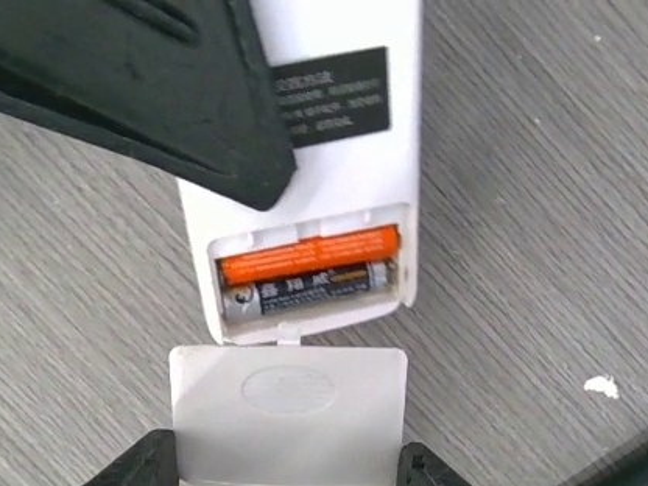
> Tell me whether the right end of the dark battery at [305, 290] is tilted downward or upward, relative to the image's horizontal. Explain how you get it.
Ends: right [389, 272]; left [222, 308]
Result: up
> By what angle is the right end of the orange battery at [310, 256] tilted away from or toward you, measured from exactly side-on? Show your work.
Ends: right [398, 239]; left [222, 273]
Axis, left to right (right, down, forward): x=0.96, y=-0.17, z=0.22
Result: 12 degrees away
